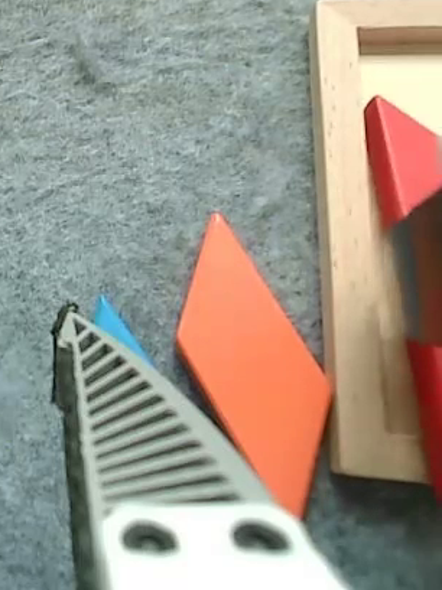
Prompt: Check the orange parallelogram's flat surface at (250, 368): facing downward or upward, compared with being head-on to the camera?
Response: Up

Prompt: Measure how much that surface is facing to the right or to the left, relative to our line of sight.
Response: 11° right

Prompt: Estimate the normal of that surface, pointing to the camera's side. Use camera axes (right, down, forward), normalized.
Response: (0.15, -0.24, -0.96)

